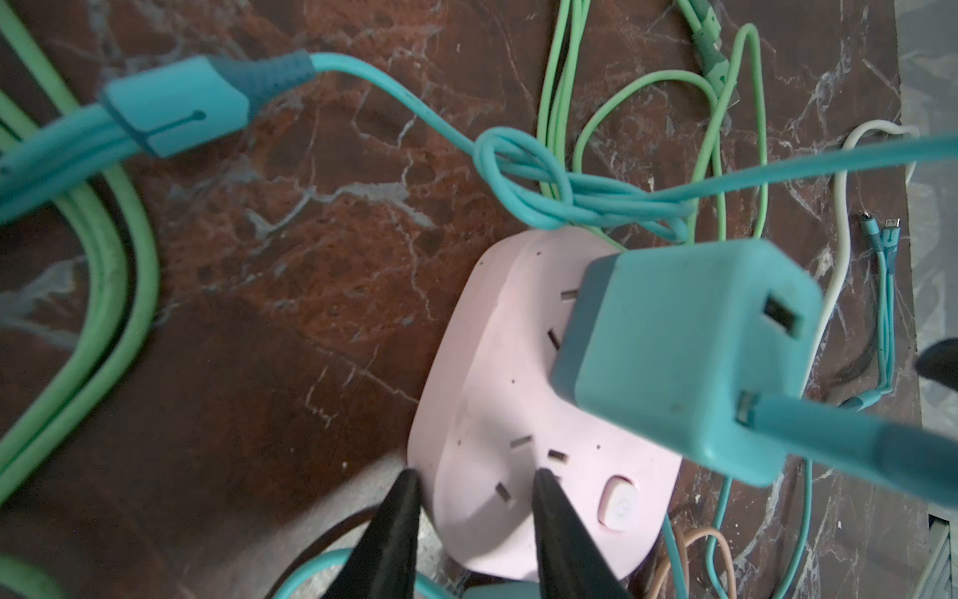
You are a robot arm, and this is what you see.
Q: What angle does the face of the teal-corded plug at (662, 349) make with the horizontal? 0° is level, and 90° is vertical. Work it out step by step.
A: Normal (right, down, forward): [-0.85, -0.36, -0.39]
Up: [0.44, 0.04, -0.90]
Result: 88 degrees
